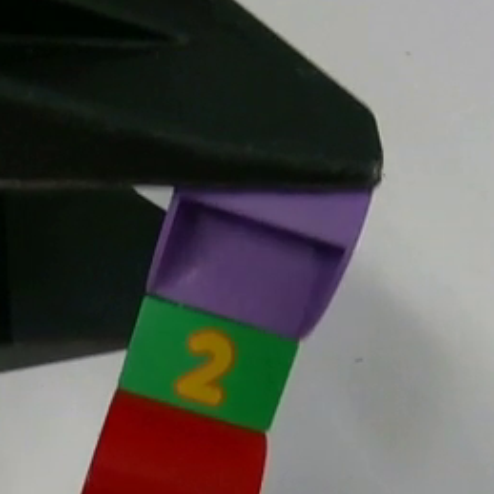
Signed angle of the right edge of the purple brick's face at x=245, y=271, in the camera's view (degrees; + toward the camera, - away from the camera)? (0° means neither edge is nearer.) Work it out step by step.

Normal (right, down, forward): (0.01, 0.35, -0.94)
Result: 0

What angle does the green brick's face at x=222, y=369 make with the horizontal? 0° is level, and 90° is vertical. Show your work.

Normal (right, down, forward): (0.09, 0.07, -0.99)
Up: (-0.41, -0.44, -0.80)
Result: 43 degrees

